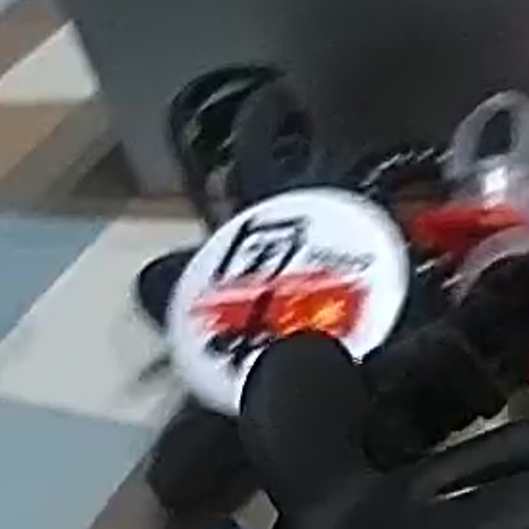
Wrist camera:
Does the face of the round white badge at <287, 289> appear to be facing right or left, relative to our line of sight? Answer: left
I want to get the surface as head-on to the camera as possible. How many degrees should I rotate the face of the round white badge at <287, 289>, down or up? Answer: turn it 36 degrees down
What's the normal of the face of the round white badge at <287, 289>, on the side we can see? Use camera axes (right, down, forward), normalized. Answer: x=-0.42, y=-0.56, z=-0.72
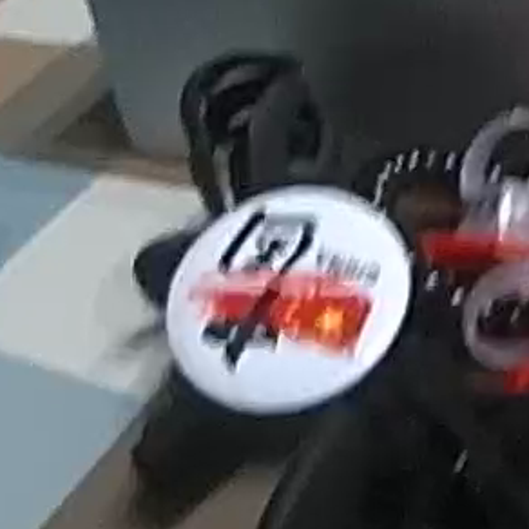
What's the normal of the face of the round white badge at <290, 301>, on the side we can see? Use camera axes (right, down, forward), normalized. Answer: x=-0.29, y=-0.52, z=-0.80
